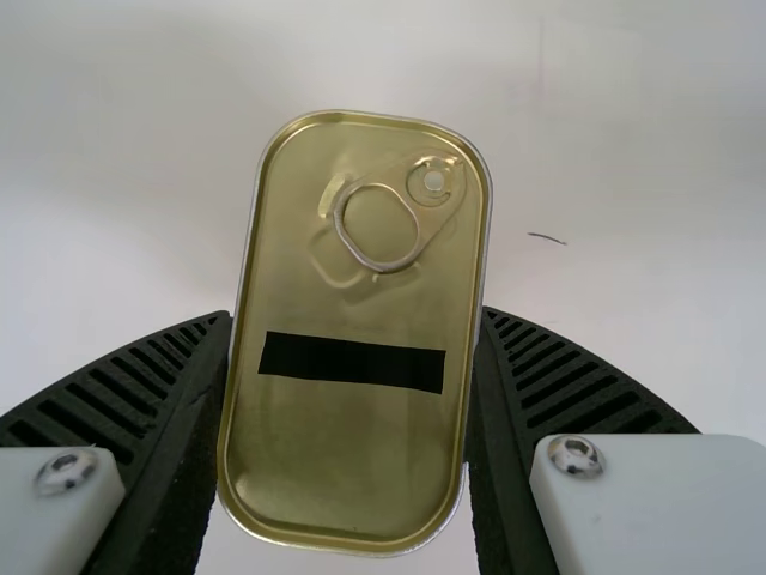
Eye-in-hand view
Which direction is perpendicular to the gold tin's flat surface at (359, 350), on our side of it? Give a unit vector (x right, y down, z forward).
(0.01, -0.10, -0.99)

